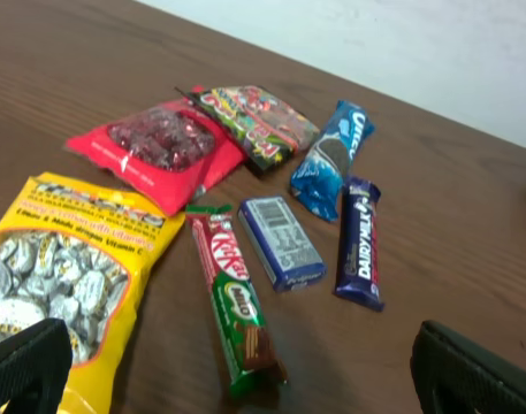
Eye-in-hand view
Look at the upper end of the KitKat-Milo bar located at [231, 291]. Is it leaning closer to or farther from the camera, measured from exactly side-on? Farther
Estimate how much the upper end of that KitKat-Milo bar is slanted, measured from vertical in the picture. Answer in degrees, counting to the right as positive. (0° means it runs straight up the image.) -16
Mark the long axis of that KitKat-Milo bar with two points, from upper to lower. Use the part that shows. [205, 201] and [260, 390]
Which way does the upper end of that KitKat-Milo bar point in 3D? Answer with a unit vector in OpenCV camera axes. (-0.31, -0.73, 0.61)
